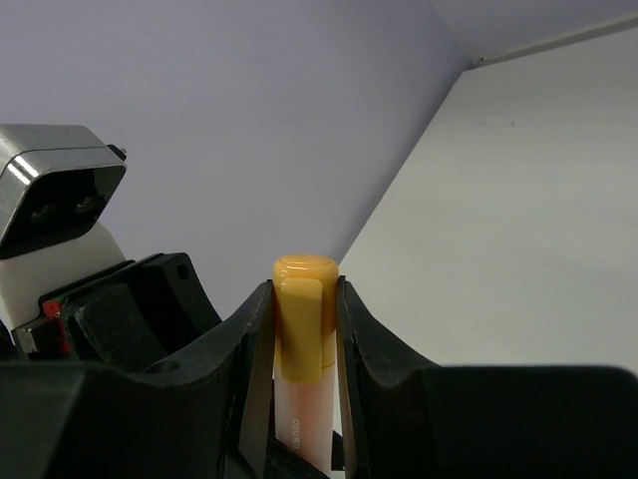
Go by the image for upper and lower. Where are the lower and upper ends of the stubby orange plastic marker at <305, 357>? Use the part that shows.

<305, 475> and <306, 254>

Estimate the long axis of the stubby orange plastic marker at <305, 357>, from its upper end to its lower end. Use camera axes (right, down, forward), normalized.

x=-0.02, y=0.93, z=0.37

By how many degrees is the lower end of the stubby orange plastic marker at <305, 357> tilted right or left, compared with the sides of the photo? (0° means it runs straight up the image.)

0 deg

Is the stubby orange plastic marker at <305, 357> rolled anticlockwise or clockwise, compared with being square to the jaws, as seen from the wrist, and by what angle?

Clockwise by 2 deg

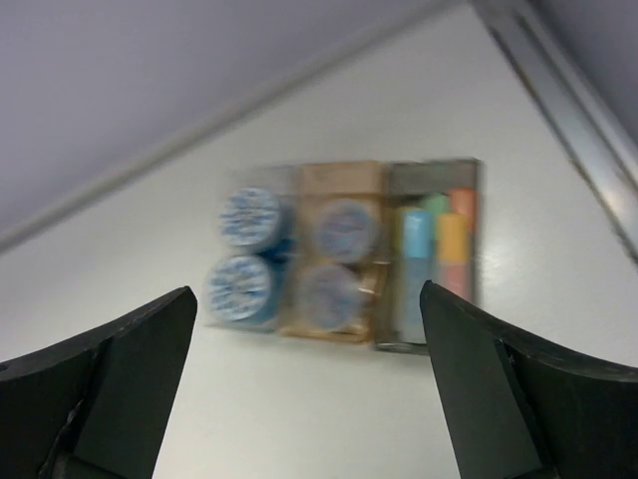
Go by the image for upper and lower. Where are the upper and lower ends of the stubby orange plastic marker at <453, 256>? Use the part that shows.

<452, 213> and <455, 300>

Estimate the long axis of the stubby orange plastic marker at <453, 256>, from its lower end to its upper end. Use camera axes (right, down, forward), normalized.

x=0.07, y=-0.95, z=0.31

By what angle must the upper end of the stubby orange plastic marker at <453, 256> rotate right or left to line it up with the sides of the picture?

Turn it right by 2 deg

